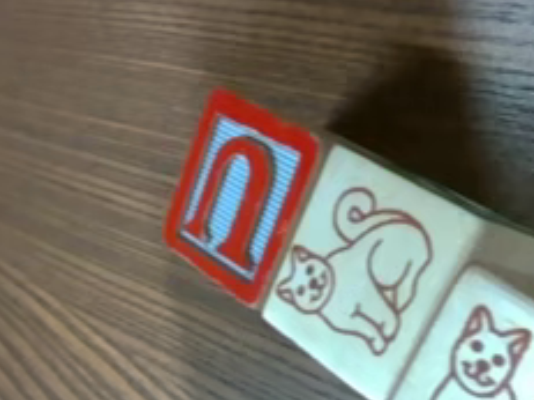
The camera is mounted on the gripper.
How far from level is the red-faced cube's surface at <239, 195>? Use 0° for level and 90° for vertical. 1°
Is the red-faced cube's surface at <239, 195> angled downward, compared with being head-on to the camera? no
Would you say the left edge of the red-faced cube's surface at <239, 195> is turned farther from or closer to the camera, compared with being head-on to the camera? farther
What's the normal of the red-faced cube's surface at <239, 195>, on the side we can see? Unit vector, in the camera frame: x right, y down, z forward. x=-0.70, y=-0.18, z=-0.69
